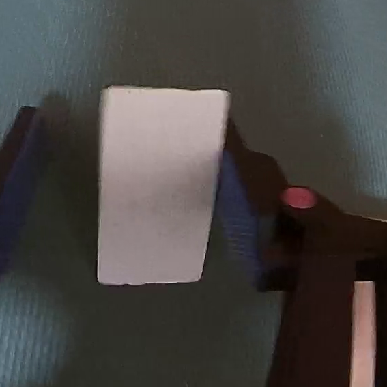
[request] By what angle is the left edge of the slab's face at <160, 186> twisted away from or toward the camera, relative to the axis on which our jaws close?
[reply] Toward by 2°
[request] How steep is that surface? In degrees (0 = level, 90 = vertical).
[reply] 43°
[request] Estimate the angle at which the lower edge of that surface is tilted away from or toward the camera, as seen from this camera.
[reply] Away by 28°
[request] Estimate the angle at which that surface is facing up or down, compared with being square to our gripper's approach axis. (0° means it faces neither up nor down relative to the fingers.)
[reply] Up by 12°
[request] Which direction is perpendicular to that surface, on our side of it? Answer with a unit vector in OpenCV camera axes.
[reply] x=0.19, y=0.47, z=-0.86
